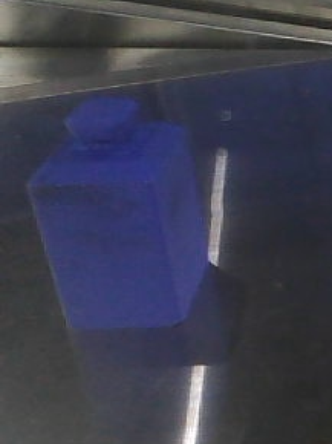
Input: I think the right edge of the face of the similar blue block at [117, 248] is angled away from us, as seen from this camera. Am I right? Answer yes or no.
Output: no
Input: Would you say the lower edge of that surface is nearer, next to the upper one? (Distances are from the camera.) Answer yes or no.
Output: no
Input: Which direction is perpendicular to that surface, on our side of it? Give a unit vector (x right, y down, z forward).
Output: x=-0.26, y=0.56, z=-0.79
